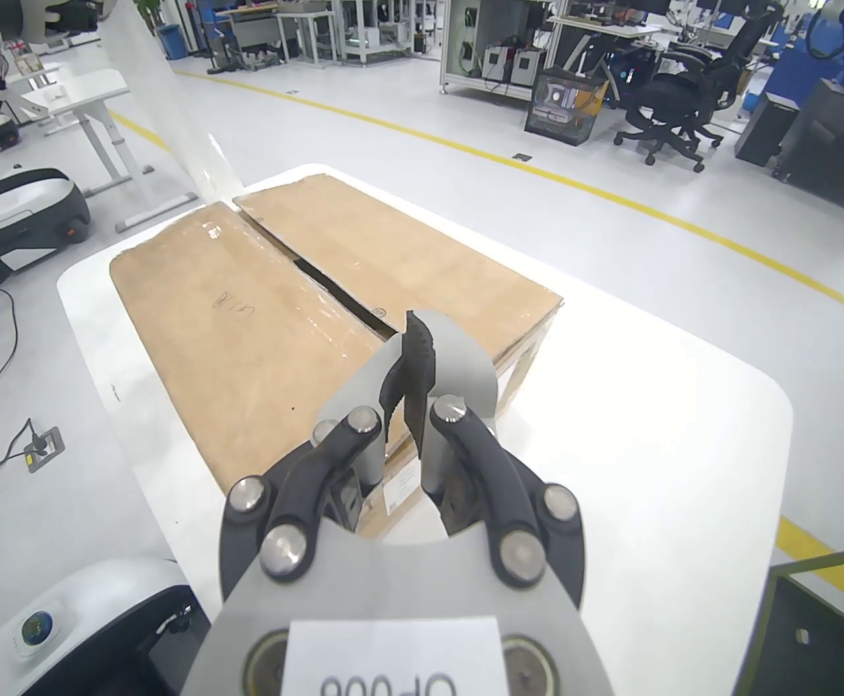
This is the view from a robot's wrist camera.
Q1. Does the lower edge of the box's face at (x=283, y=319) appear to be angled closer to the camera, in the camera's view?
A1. Yes

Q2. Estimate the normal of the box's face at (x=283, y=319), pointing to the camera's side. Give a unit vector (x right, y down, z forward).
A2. x=0.00, y=-0.58, z=-0.81

